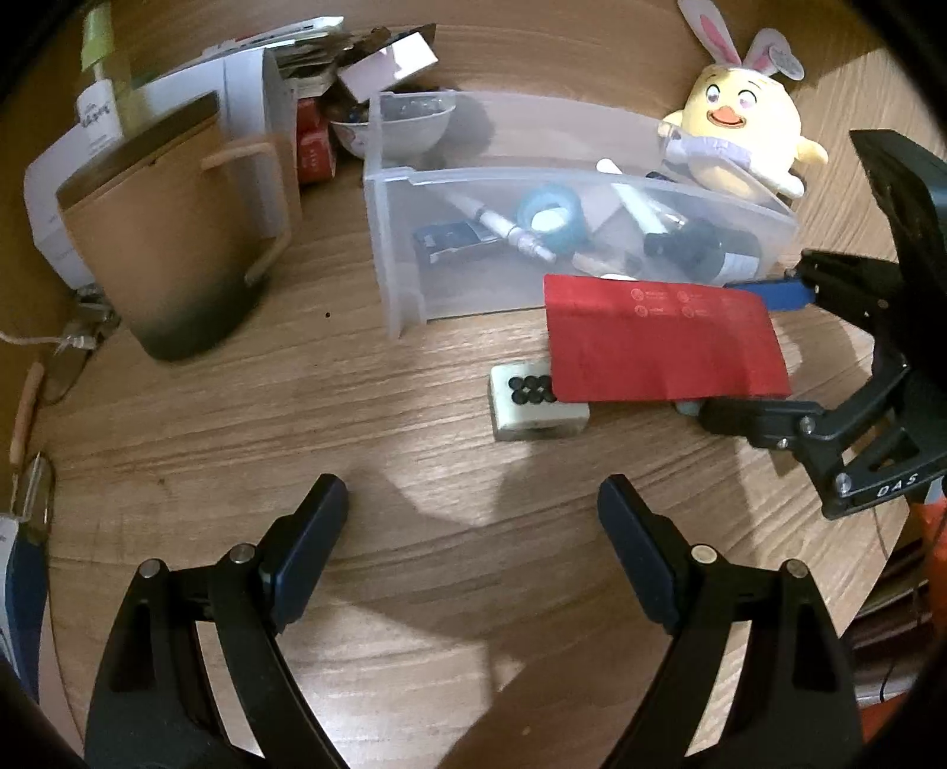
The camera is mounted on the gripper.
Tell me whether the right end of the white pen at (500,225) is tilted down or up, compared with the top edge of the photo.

Down

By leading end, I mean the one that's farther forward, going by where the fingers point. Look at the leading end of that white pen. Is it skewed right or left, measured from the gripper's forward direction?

Right

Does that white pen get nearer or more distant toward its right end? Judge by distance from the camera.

More distant

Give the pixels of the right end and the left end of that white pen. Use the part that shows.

(554,261) and (444,191)

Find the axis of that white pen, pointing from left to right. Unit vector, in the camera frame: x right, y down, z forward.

[0.71, 0.15, 0.68]

